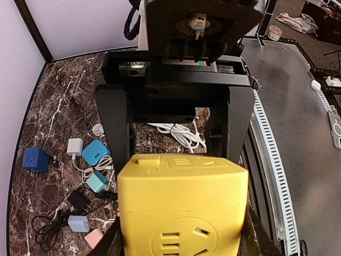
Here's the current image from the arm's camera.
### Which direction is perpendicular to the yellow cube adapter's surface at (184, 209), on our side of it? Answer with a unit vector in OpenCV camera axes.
x=0.08, y=0.02, z=-1.00

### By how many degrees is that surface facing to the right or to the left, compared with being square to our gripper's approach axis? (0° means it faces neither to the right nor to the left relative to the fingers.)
right by 4 deg

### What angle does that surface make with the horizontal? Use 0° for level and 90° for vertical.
30 deg

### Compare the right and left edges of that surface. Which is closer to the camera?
left

